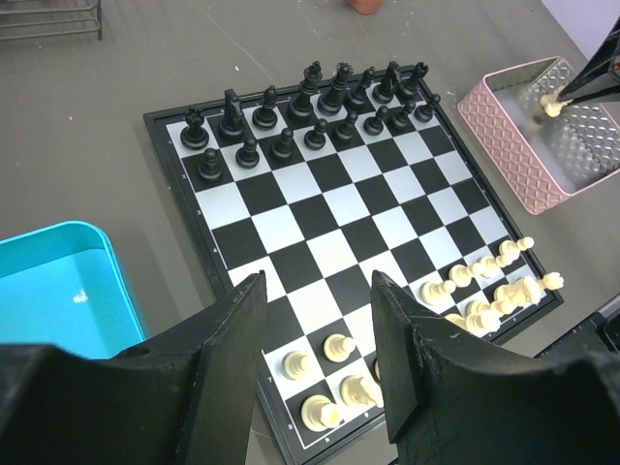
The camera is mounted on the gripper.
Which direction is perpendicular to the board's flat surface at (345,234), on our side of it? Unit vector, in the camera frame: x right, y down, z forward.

x=0.27, y=-0.37, z=-0.89

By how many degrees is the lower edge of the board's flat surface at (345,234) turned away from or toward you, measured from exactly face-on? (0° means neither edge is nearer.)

Toward me by 23°.

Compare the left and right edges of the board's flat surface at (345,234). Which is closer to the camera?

The left edge.

